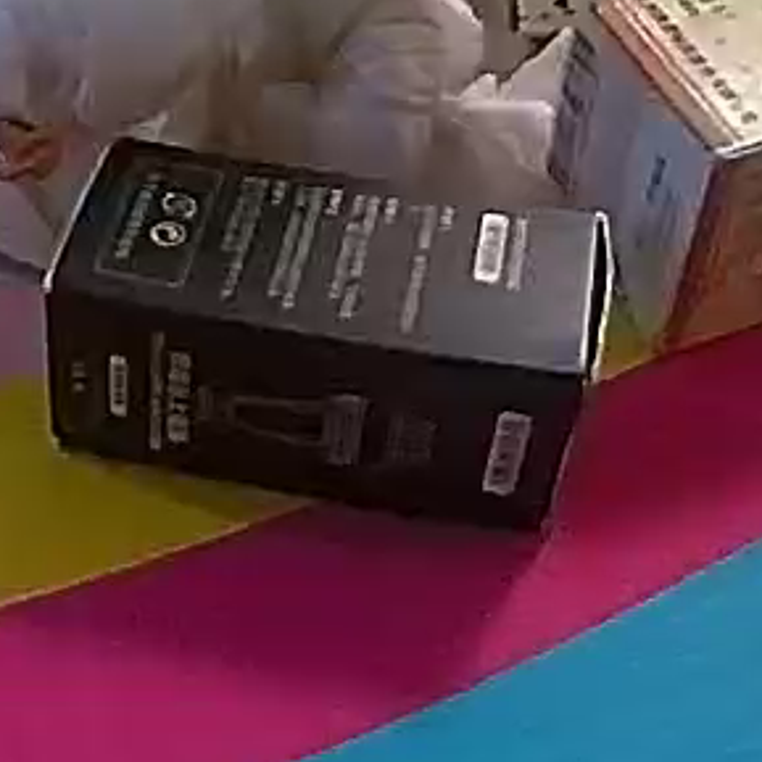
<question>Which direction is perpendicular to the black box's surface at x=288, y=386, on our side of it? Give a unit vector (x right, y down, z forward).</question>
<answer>[-0.13, 0.67, -0.73]</answer>
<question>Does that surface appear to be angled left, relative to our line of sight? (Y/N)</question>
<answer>Y</answer>
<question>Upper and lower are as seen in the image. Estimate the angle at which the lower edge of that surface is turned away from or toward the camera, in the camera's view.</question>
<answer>Away from the camera by 43 degrees</answer>
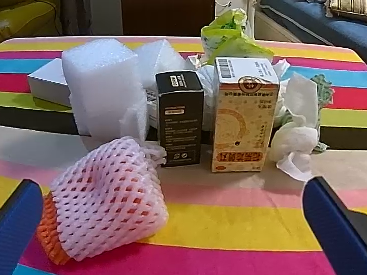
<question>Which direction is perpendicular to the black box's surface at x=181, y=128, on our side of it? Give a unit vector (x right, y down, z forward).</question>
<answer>[0.13, 0.60, -0.79]</answer>
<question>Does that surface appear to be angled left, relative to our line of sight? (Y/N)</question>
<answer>N</answer>
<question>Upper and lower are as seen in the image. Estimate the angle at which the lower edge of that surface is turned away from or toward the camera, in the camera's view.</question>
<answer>Away from the camera by 36 degrees</answer>
